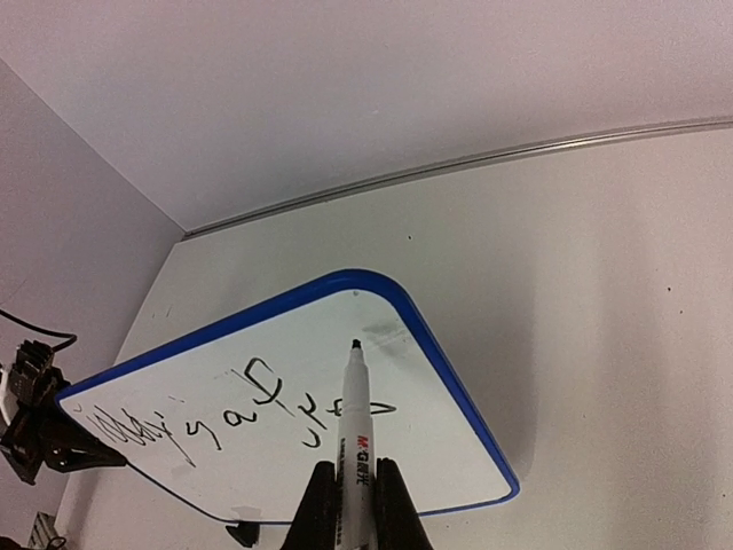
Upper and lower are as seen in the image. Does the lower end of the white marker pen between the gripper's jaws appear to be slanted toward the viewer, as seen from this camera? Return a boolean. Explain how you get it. Ends: lower (356, 549); upper (356, 340)
Axis, upper to lower (right, down, forward): (0.02, 0.39, -0.92)
Result: True
